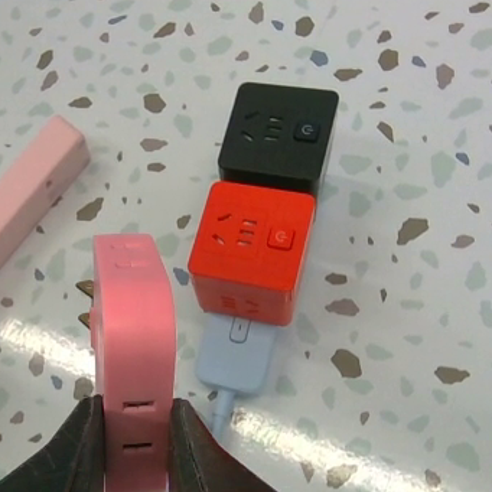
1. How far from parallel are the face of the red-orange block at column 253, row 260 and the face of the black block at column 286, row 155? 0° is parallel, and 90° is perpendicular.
2 degrees
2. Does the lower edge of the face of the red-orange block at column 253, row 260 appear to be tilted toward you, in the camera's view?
yes
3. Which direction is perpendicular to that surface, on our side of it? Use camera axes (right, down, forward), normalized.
x=-0.06, y=-0.44, z=-0.90
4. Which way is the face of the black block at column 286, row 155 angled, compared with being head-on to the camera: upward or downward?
upward
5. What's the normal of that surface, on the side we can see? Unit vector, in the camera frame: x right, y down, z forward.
x=-0.06, y=-0.41, z=-0.91
